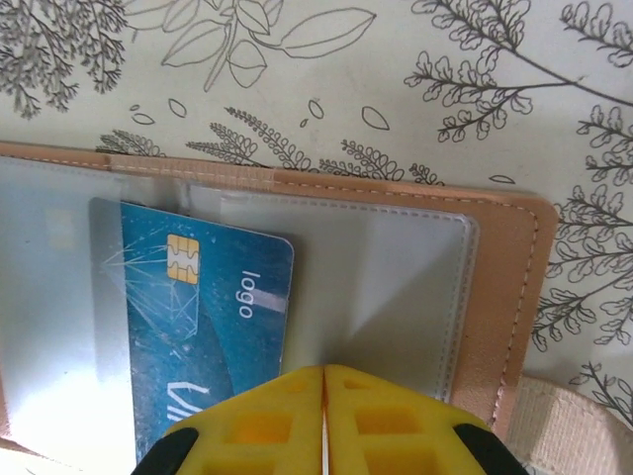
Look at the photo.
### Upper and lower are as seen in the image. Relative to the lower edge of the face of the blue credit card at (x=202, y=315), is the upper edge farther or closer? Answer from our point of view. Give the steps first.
Normal (right, down, forward): x=-0.29, y=0.23, z=-0.93
Result: Closer

